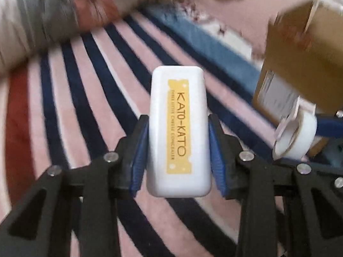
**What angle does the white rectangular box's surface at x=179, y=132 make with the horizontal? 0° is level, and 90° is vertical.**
17 degrees

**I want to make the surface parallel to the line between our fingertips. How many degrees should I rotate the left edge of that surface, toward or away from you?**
0 degrees

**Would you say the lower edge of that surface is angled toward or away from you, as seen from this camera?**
Toward me

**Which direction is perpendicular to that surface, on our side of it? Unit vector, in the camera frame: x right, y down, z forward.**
x=-0.02, y=-0.25, z=-0.97

